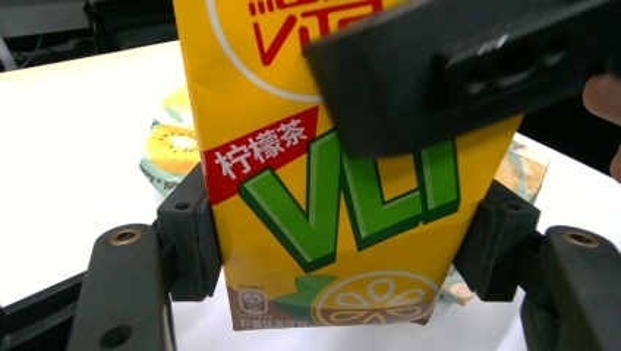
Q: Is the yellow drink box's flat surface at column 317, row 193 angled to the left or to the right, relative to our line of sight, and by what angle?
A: Right by 4 degrees
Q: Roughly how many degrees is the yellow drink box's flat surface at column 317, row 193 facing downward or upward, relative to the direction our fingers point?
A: Down by 14 degrees
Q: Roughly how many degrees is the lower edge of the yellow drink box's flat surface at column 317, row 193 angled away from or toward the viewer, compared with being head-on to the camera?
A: Away by 35 degrees
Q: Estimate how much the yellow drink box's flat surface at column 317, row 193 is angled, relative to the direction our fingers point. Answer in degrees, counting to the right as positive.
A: 2
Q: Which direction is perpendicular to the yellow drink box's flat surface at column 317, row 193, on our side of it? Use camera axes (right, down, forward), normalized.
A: [0.04, 0.52, -0.85]
